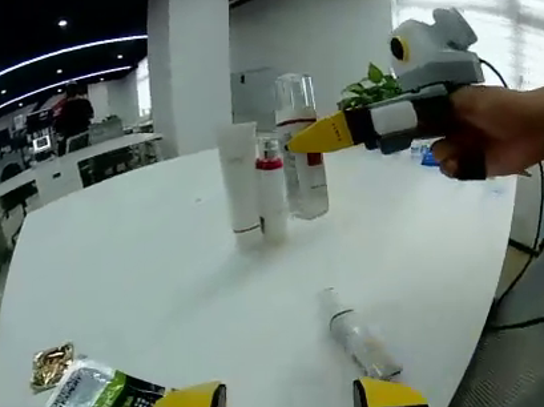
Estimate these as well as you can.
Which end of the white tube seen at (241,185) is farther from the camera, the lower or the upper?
lower
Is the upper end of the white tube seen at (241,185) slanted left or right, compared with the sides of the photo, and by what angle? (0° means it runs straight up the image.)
6 degrees left
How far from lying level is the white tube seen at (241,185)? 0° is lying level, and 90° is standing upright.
88 degrees
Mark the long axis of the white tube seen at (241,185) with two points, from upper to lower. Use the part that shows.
(235,124) and (248,246)
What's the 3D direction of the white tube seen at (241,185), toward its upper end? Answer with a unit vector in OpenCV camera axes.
x=-0.07, y=-0.94, z=-0.34
